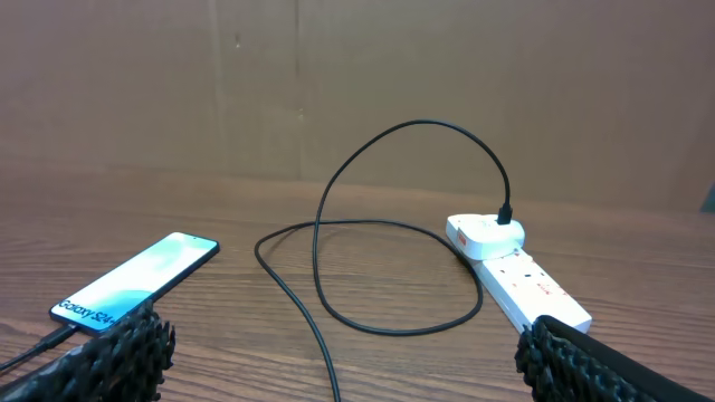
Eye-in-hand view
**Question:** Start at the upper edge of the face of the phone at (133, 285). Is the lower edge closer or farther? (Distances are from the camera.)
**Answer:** Closer

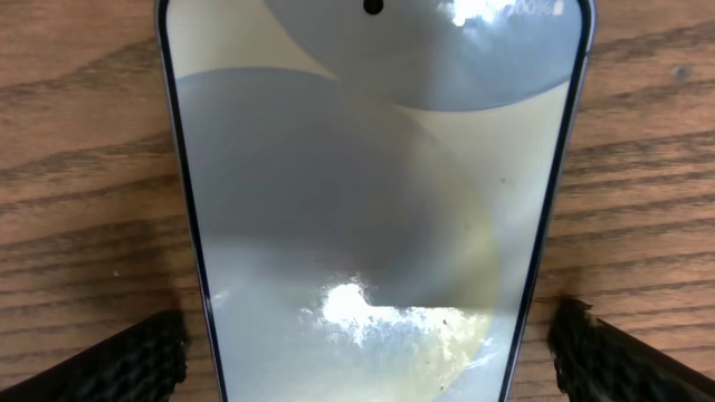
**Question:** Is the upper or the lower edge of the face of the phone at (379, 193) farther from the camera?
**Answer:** Lower

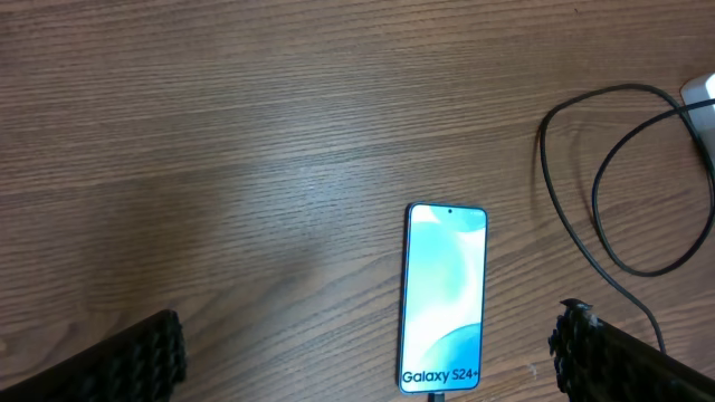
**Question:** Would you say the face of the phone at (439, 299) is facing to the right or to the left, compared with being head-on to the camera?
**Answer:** Right

